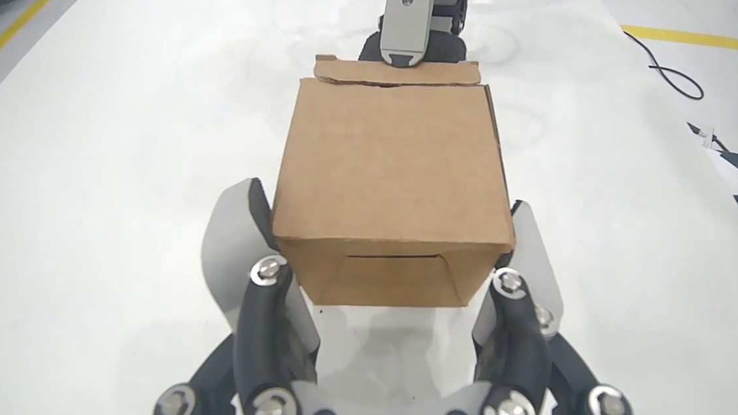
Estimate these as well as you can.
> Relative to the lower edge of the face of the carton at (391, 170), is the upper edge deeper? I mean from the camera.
yes
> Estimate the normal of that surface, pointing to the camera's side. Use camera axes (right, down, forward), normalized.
[-0.03, -0.53, -0.85]
